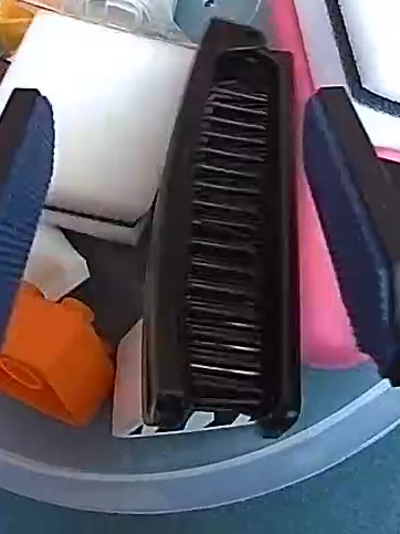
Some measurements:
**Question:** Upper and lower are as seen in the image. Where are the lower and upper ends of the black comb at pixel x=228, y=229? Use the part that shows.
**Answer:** x=208, y=433 and x=244, y=21

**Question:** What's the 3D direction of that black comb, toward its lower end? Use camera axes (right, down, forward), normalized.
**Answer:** [-0.09, 0.88, -0.47]

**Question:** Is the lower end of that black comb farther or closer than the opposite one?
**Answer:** Closer.

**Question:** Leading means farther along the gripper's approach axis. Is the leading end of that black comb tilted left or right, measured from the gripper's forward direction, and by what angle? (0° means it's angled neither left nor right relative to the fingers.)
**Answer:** Right by 7 degrees.

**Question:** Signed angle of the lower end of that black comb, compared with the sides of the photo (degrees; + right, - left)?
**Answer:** -5

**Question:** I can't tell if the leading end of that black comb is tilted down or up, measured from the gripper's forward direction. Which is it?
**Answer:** Up.

